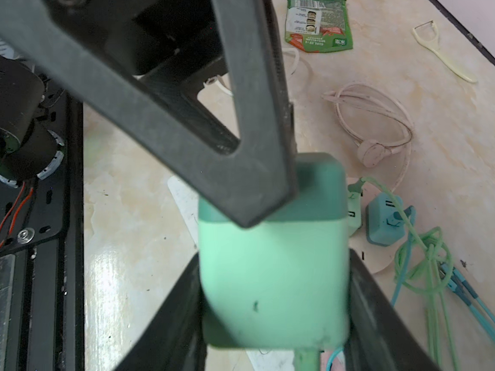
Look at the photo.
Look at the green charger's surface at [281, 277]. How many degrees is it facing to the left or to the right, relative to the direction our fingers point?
2 degrees to the left

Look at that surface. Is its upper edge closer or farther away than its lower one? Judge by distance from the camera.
closer

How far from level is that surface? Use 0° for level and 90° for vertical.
36 degrees

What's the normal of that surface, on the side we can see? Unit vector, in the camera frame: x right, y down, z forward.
x=-0.11, y=0.25, z=-0.96

